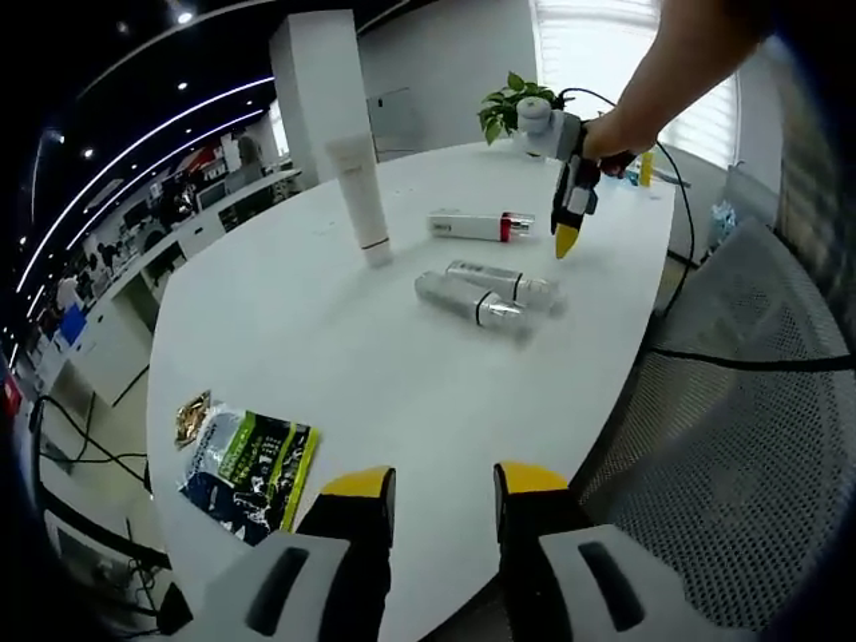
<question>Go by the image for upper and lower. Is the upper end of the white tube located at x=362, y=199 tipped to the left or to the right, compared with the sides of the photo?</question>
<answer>left</answer>
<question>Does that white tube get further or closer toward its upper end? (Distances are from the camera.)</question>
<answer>closer</answer>
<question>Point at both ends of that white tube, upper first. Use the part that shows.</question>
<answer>x=347, y=136 and x=379, y=263</answer>
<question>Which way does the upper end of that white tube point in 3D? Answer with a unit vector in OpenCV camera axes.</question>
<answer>[-0.16, -0.76, -0.63]</answer>
